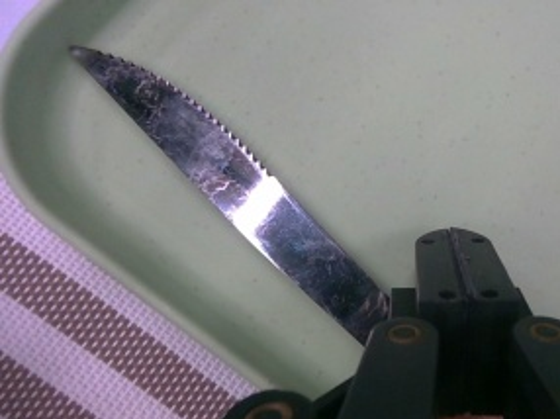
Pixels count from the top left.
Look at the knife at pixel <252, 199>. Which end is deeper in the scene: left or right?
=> left
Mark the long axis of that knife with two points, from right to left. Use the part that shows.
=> <380, 322> and <84, 37>
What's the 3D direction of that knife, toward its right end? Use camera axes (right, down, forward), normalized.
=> x=0.68, y=0.69, z=-0.24
